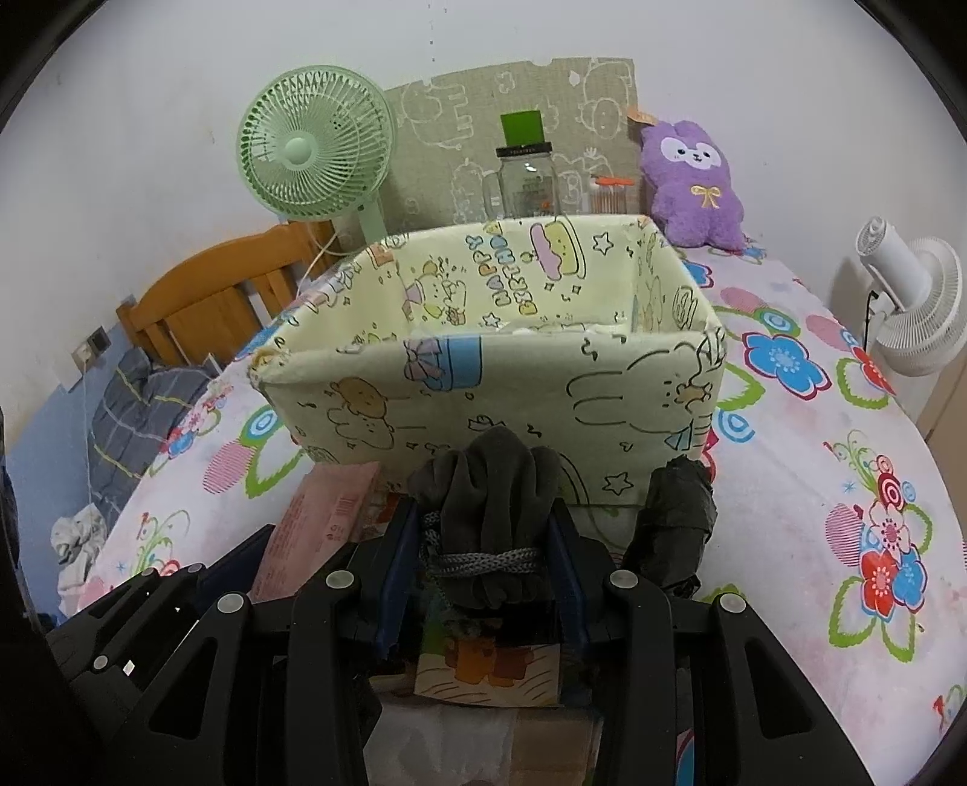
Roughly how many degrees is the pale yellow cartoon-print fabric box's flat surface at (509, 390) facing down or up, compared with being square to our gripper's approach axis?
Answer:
down by 32 deg
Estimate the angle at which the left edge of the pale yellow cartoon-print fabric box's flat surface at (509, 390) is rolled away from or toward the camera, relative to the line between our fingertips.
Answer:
away by 10 deg
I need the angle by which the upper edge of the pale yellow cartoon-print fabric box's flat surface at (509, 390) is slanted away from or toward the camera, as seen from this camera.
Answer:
toward by 43 deg
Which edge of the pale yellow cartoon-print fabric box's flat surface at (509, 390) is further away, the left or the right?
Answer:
left
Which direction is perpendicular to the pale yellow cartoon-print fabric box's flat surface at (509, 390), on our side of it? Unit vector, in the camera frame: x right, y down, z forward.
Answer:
x=-0.16, y=0.68, z=-0.72
